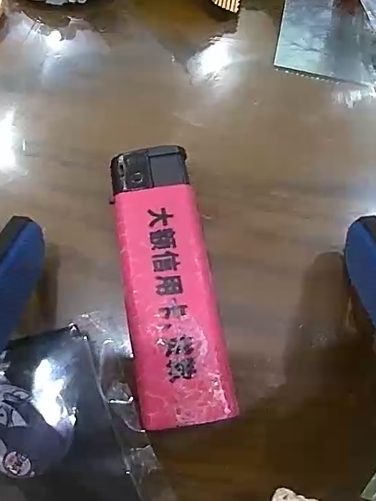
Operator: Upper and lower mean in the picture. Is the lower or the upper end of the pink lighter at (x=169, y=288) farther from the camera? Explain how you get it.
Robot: Ends: lower (x=192, y=425); upper (x=149, y=147)
Axis, upper to lower (right, down, forward): [0.16, 0.94, -0.30]
Result: The upper end.
